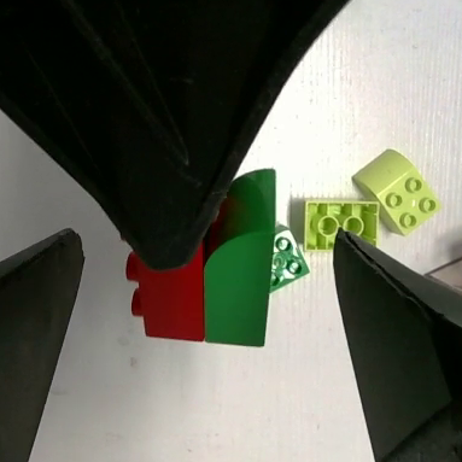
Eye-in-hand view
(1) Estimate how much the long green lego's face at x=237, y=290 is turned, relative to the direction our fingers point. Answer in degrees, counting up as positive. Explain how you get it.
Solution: Normal (right, down, forward): [-0.03, 0.58, -0.82]
Fingers: [0.00, -0.83, 0.56]
Result: 21
